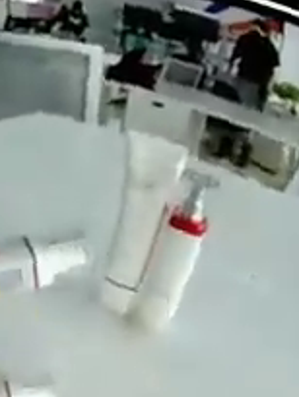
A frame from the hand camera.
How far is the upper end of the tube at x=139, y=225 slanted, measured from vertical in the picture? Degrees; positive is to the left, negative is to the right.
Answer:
-16
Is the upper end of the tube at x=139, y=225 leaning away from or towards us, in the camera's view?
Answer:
Towards
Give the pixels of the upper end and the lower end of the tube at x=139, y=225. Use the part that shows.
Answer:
x=160, y=137 and x=111, y=311
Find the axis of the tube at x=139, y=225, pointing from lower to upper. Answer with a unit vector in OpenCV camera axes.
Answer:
x=0.26, y=-0.92, z=-0.30
